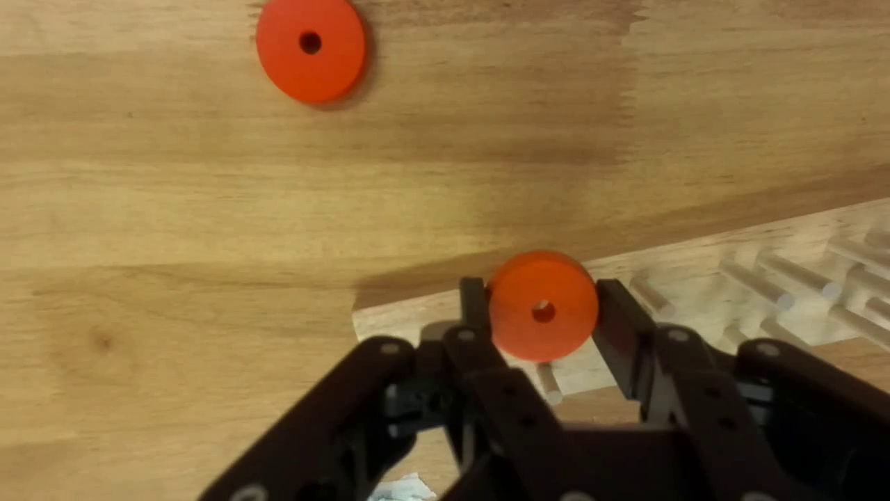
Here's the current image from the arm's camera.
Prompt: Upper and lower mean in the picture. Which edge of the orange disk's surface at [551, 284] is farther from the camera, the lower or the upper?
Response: The lower edge.

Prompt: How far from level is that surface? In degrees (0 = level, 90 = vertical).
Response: 8°.

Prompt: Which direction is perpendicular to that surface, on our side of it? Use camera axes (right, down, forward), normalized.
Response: [0.01, 0.15, -0.99]

